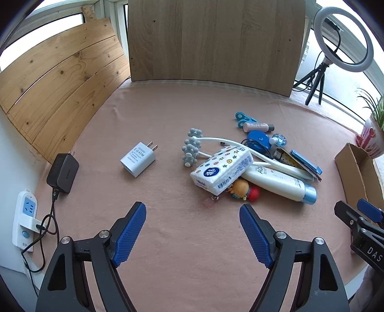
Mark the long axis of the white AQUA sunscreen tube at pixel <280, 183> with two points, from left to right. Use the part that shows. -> <243, 169> and <316, 198>
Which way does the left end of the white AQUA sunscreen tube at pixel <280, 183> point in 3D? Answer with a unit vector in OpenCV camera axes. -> (-0.90, -0.33, 0.27)
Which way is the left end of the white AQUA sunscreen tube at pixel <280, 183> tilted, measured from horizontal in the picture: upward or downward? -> upward
